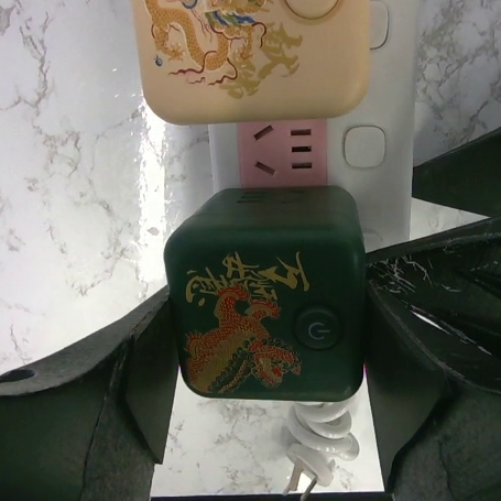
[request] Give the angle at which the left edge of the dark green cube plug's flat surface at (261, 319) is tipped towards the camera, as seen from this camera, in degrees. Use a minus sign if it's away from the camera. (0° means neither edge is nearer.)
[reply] -7
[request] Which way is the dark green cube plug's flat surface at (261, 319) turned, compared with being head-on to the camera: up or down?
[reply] Down.
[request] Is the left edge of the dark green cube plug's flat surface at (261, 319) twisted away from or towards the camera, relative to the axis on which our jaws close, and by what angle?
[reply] Away by 4 degrees.
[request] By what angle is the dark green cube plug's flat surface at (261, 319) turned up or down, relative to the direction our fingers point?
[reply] Up by 35 degrees.
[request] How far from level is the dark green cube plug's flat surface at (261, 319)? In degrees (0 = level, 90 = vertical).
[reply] 12 degrees.
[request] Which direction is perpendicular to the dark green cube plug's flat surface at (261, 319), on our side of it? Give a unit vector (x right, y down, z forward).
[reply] x=-0.13, y=0.30, z=-0.95
